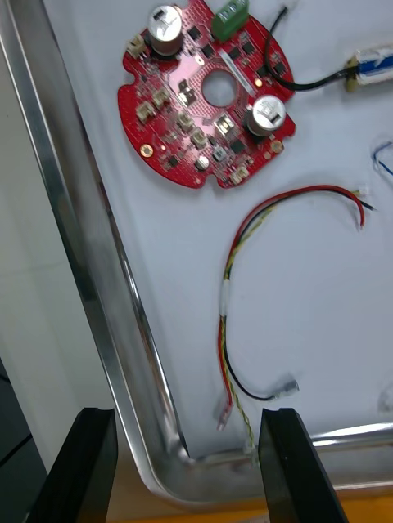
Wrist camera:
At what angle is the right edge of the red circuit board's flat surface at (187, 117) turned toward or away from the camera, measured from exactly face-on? 2 degrees away from the camera
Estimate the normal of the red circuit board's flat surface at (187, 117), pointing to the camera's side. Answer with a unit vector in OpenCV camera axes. (0.07, 0.15, -0.99)
